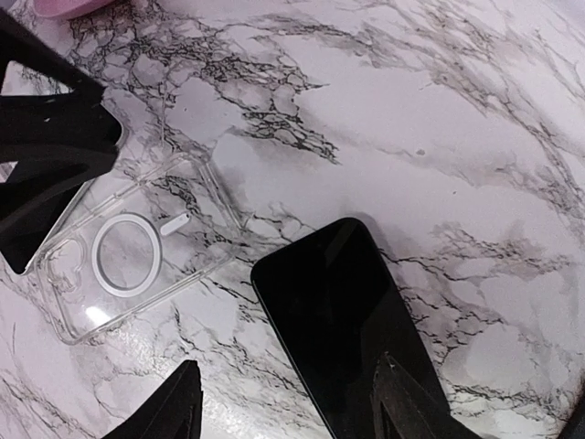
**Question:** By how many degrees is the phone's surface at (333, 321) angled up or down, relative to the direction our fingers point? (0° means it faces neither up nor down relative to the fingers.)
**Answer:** up by 35°

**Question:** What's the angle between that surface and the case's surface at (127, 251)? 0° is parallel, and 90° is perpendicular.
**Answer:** 1°

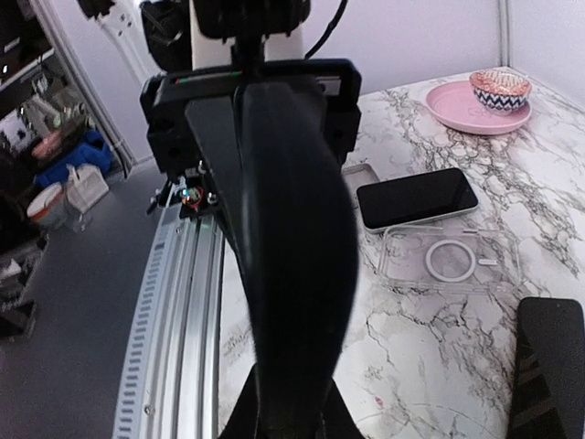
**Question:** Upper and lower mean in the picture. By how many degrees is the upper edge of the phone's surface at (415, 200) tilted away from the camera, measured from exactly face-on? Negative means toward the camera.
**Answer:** 41

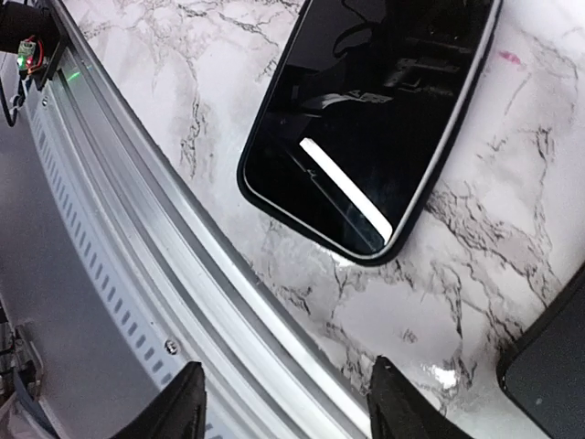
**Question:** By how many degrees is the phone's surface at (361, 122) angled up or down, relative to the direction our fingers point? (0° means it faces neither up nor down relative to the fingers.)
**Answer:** up by 20°

